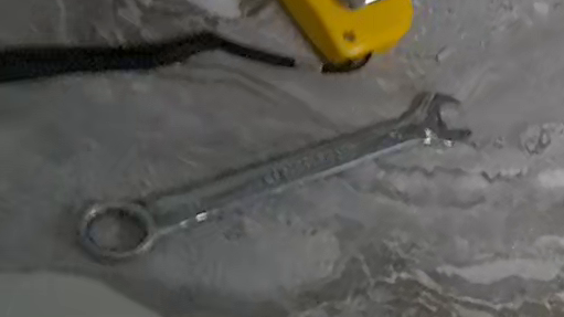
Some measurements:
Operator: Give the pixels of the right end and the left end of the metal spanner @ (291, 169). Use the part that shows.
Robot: (461, 109) and (79, 243)
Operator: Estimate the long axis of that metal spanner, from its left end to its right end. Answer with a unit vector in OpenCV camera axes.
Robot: x=0.84, y=-0.37, z=0.40
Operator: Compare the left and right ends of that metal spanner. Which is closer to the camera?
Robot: Left
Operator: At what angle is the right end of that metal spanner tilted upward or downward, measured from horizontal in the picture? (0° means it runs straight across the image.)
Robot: 19 degrees up
